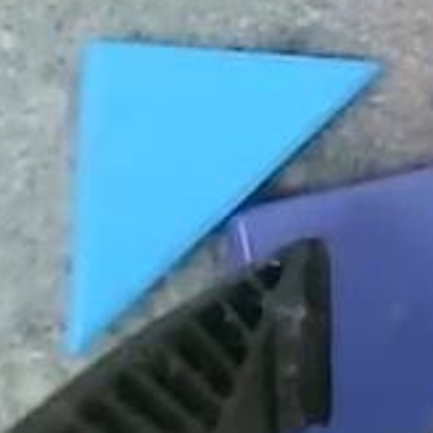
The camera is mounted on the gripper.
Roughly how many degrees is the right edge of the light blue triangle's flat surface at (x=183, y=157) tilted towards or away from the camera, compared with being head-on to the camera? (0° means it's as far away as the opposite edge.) 6 degrees away
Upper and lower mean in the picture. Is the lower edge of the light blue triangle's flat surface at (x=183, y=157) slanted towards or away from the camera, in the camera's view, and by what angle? 2 degrees away
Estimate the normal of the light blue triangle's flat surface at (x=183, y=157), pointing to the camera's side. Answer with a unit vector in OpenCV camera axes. [0.12, 0.08, -0.99]
